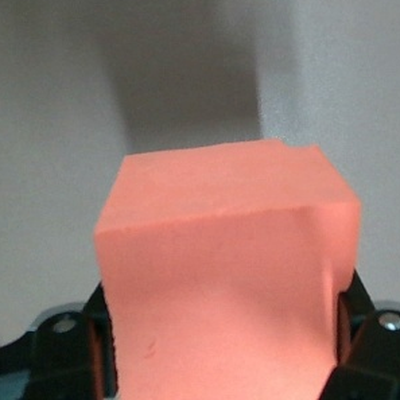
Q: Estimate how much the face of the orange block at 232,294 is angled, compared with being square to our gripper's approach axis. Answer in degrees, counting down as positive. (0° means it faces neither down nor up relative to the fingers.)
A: 5
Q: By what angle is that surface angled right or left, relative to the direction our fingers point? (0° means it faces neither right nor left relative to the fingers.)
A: Right by 6 degrees
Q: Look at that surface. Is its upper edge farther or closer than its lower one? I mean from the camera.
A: Closer
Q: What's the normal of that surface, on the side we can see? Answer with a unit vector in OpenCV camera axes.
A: x=-0.01, y=0.41, z=-0.91
